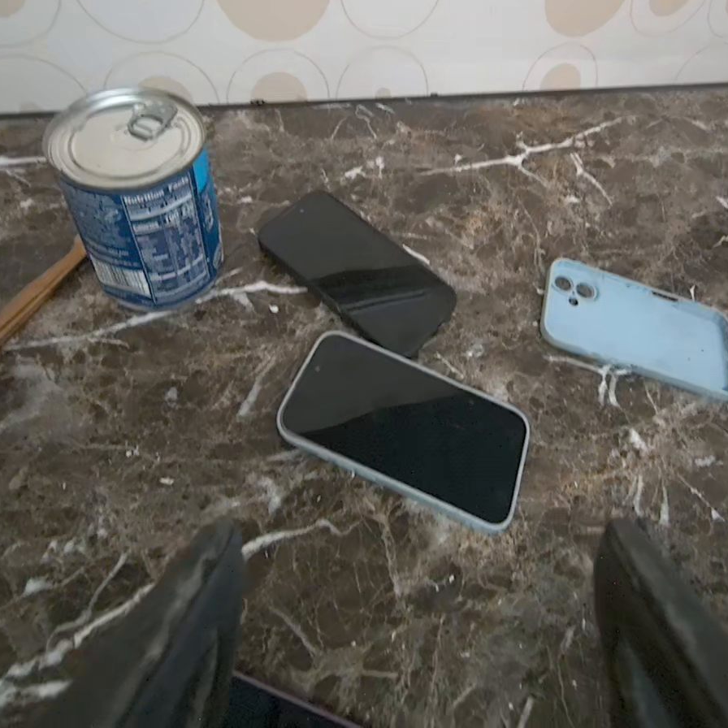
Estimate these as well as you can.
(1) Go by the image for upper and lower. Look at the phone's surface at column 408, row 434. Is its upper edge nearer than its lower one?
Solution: No.
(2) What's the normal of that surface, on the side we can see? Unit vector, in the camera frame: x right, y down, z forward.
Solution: [0.08, -0.49, -0.87]
